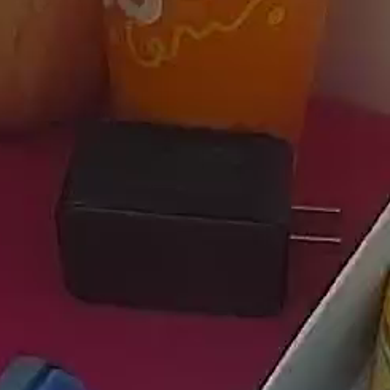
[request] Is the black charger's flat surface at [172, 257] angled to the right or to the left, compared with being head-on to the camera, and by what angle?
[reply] 9 deg left
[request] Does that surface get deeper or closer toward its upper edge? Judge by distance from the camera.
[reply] closer
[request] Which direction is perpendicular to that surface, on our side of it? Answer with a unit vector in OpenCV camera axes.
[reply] x=-0.11, y=0.62, z=-0.78
